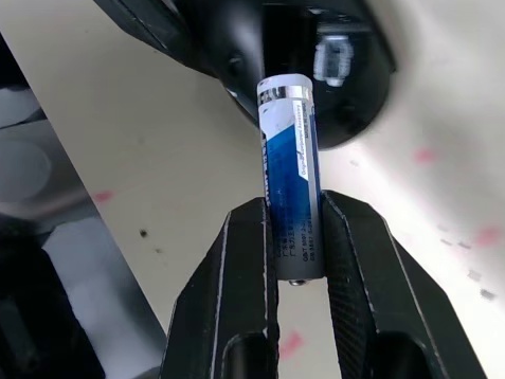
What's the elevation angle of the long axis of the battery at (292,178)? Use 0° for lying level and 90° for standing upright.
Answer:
7 deg.
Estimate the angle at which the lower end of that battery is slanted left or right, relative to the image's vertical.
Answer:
Right by 5 deg.
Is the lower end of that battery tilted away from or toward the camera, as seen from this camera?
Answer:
Toward.
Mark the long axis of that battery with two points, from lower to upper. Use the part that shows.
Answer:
(301,283) and (283,74)
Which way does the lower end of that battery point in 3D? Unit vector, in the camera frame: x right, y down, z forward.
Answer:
[0.06, 0.98, -0.18]
